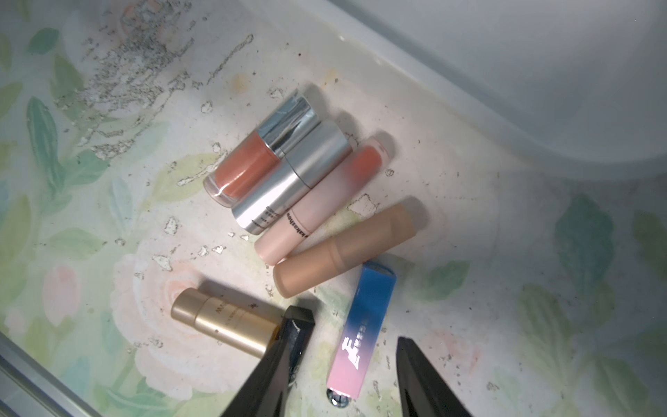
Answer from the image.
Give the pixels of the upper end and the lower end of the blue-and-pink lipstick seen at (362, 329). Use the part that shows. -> (382, 264) and (337, 407)
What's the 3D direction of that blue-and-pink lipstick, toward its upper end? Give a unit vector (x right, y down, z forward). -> (0.31, -0.95, -0.06)
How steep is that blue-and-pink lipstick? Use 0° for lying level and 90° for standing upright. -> 1°
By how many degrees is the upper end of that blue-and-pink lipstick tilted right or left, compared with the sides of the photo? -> 18° right
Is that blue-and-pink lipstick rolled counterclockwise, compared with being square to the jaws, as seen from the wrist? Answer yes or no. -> no
